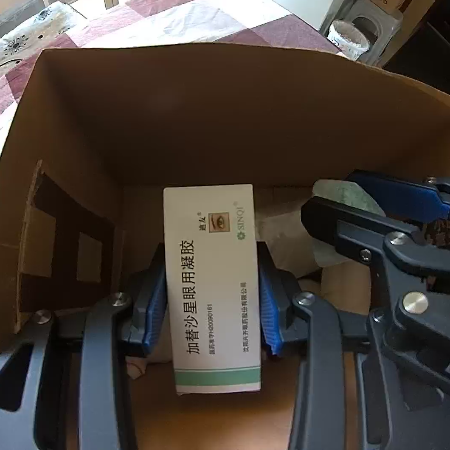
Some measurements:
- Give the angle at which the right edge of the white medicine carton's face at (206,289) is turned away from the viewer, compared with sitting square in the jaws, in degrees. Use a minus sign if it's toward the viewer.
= -2
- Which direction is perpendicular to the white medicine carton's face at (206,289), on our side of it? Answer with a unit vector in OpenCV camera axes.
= (0.03, -0.07, -1.00)
